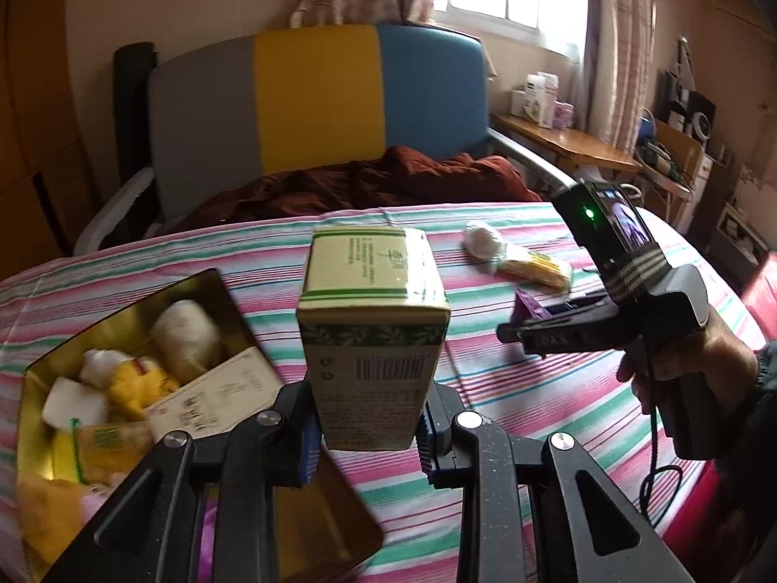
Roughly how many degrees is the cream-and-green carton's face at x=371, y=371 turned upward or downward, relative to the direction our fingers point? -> 21 degrees downward
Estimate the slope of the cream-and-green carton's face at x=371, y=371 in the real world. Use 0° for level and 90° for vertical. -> 86 degrees
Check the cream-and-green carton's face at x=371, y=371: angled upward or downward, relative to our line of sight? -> downward
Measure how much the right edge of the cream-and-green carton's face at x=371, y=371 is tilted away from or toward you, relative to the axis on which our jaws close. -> 1 degree toward me
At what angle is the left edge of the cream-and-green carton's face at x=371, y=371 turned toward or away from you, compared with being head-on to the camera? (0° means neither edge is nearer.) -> 0 degrees
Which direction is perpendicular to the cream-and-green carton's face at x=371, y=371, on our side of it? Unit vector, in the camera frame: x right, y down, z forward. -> x=0.05, y=0.63, z=-0.78
